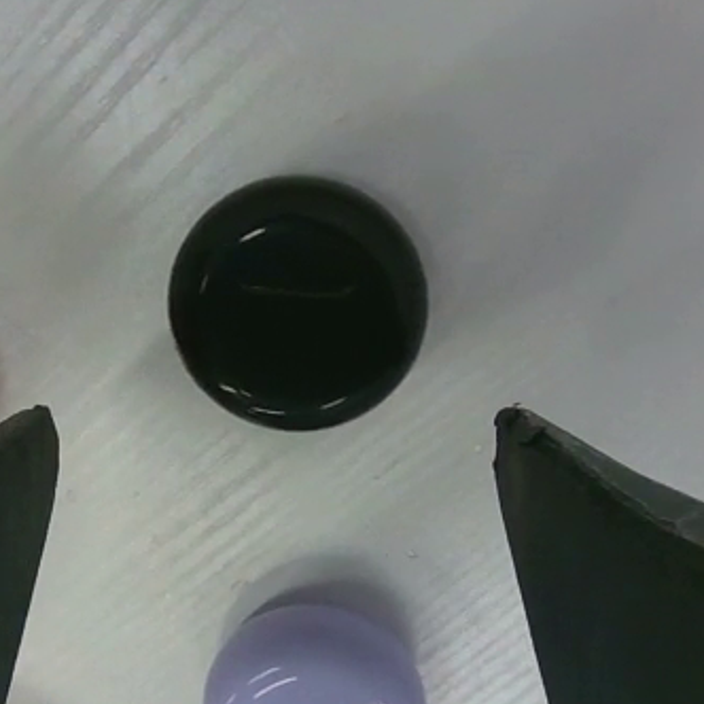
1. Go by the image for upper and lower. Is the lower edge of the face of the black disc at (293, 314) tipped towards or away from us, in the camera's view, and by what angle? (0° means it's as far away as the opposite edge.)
away from us by 11 degrees
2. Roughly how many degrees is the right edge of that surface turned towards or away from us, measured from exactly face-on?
towards us by 4 degrees
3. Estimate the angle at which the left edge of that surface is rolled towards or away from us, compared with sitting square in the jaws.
away from us by 5 degrees
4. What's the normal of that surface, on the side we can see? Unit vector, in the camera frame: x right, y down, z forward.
[0.00, 0.23, -0.97]
